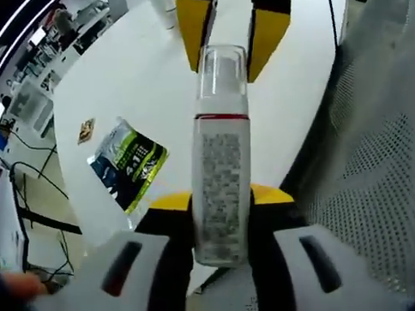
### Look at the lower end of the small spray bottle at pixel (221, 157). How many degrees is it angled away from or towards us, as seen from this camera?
2° towards us

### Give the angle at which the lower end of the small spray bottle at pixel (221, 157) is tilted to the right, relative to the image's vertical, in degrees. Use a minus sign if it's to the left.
-2

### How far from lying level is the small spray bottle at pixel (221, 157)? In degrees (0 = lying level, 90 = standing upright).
17°

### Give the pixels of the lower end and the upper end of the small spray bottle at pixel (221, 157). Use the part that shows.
(218, 266) and (224, 45)

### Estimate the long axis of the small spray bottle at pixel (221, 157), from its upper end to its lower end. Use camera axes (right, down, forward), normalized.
[-0.04, 1.00, -0.03]

